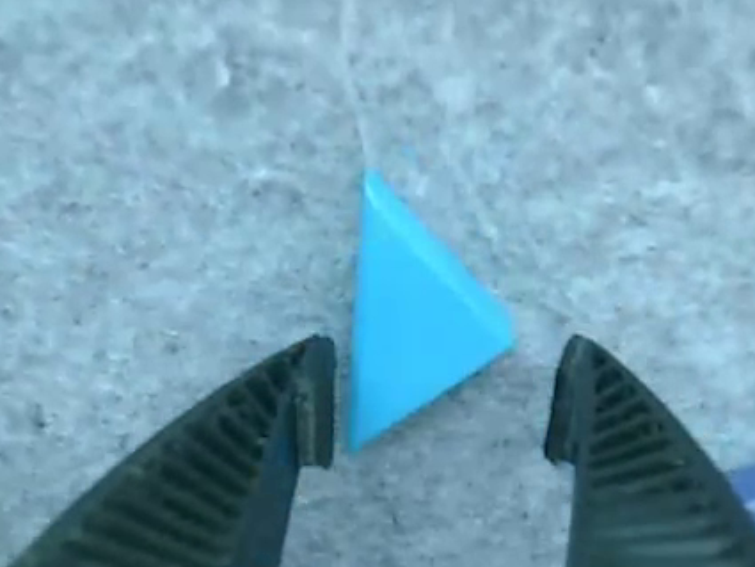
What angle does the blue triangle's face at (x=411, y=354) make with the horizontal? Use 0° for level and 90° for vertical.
6°

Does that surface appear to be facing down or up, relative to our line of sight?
down

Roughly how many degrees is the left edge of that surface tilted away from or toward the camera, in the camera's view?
away by 7°

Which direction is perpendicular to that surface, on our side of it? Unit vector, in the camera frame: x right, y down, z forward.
(-0.14, 0.41, -0.90)

